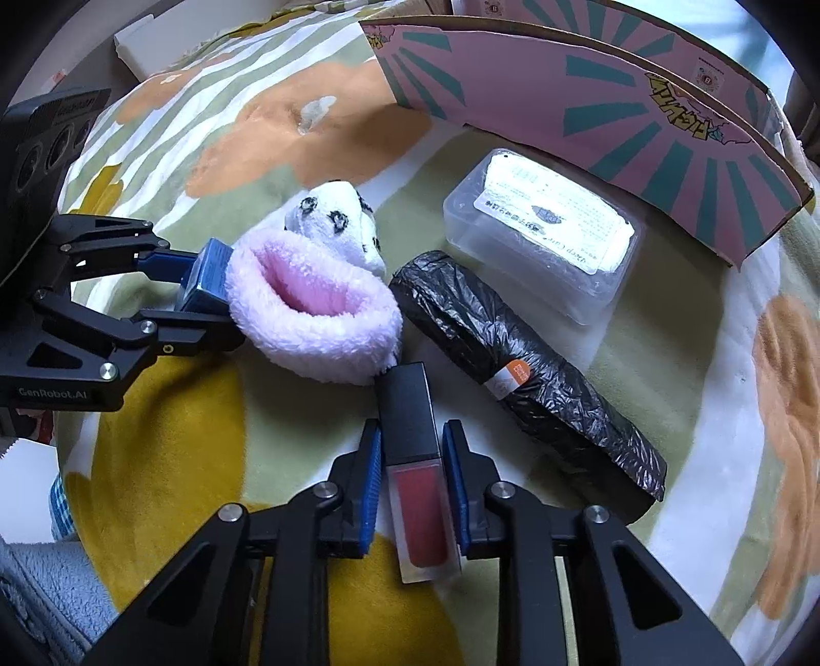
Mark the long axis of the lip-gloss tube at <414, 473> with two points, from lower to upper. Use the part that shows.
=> <432, 580> and <397, 365>
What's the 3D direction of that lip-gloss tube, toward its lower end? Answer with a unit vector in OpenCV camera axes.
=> x=0.15, y=0.88, z=-0.44
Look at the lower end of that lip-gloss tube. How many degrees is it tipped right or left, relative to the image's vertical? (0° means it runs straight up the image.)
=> Right by 9 degrees.
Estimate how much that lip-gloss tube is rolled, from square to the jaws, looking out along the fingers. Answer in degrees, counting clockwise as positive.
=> -11
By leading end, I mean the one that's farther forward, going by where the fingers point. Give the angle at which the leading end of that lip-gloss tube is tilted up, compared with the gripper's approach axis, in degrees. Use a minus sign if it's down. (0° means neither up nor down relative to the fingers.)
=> 52
